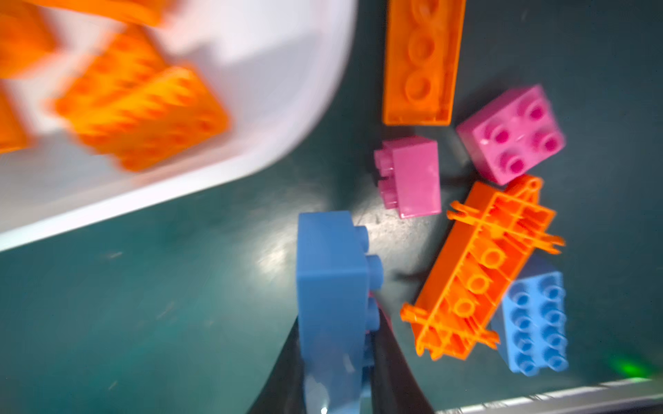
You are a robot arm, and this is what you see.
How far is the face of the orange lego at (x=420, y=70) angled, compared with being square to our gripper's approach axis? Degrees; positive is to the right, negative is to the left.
-2
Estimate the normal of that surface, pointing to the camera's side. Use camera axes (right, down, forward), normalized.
(-0.03, 0.36, -0.93)
